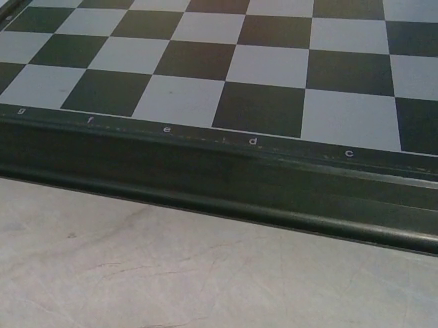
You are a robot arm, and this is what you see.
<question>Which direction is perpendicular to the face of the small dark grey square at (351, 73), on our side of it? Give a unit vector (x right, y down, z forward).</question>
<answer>[0.09, -0.74, -0.66]</answer>
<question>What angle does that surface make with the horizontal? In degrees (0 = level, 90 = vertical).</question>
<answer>1°</answer>
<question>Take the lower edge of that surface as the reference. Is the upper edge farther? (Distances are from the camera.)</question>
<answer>yep</answer>
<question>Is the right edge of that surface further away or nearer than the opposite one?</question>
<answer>further away</answer>
